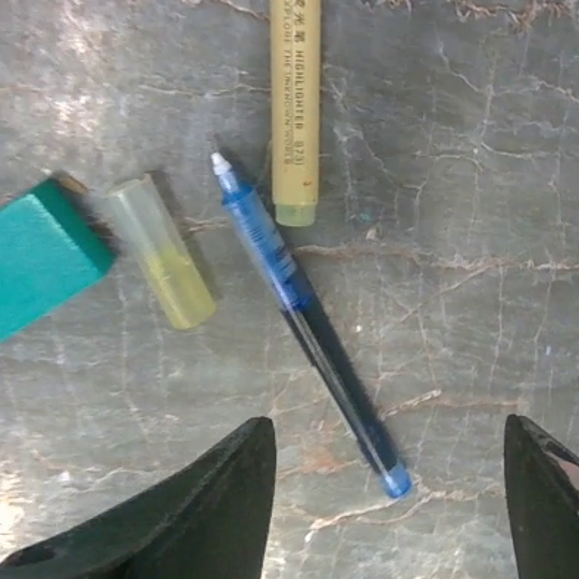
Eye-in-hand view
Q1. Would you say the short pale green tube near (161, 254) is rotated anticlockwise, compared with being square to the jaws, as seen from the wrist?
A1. Yes.

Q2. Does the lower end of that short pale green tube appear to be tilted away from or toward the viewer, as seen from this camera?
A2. Away.

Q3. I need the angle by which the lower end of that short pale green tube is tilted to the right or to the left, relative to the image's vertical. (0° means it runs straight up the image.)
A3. 30° right.

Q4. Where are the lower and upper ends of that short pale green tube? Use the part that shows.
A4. (200, 324) and (119, 180)

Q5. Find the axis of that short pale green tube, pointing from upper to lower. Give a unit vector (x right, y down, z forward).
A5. x=0.41, y=0.86, z=0.31

